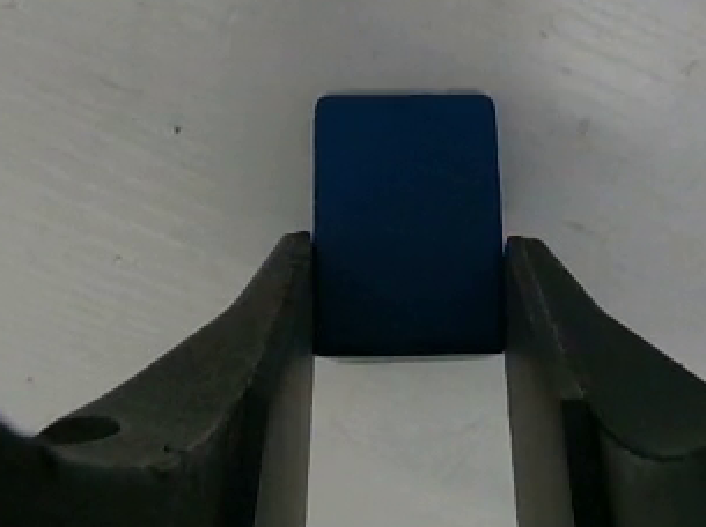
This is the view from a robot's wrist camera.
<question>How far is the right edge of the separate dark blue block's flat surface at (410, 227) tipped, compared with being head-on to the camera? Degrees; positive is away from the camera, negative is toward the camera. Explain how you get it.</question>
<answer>Normal (right, down, forward): (-0.08, 0.02, -1.00)
Result: -1</answer>
